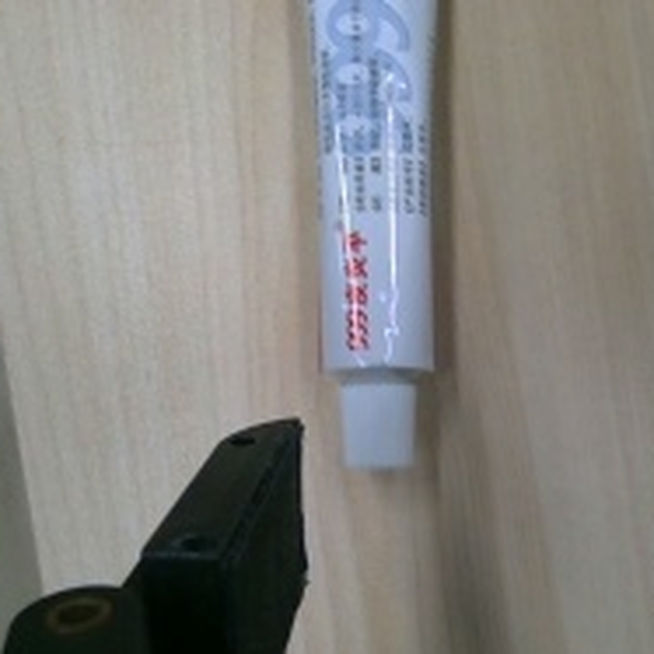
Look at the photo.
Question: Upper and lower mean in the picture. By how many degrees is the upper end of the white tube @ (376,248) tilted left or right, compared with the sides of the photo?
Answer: left by 1°

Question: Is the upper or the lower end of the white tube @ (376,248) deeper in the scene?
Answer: upper

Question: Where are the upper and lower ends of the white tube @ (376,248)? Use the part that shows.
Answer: (370,1) and (382,467)

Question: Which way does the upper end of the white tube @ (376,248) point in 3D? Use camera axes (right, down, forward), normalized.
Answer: x=-0.02, y=-0.99, z=0.16

